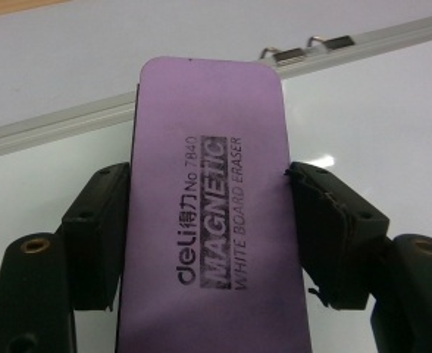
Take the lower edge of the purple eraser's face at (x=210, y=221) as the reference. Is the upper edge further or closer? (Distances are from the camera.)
Further
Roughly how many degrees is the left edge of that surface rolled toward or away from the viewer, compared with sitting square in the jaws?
Toward by 3 deg
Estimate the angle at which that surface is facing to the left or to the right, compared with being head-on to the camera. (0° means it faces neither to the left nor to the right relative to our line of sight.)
Right by 9 deg
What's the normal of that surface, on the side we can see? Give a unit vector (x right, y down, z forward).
[0.16, -0.38, -0.91]
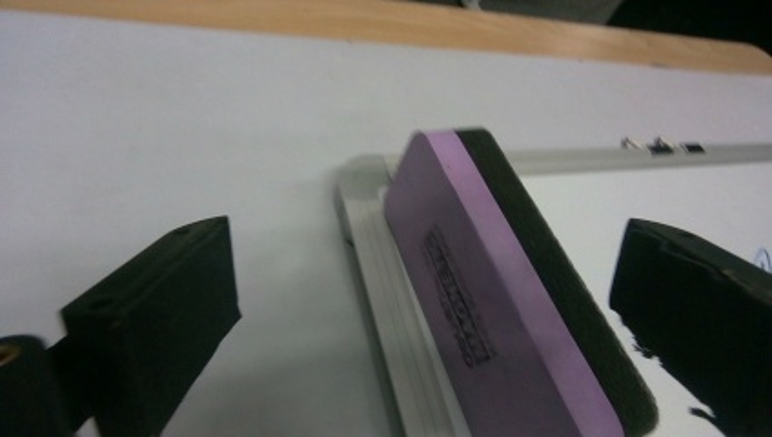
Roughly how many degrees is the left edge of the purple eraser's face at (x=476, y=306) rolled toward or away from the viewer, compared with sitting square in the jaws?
Away by 63 deg
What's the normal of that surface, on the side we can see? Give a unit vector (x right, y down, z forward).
[-0.89, 0.11, -0.44]
